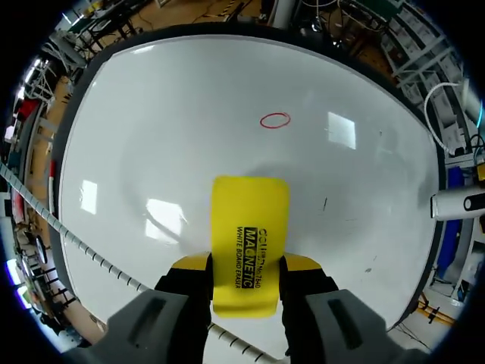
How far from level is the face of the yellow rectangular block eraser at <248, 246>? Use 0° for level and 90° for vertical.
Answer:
1 degree
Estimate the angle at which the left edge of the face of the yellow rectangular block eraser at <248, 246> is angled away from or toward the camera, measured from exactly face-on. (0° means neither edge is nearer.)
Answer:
toward by 3 degrees
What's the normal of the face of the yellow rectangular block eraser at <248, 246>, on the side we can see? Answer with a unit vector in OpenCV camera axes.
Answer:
[0.01, -0.09, -1.00]
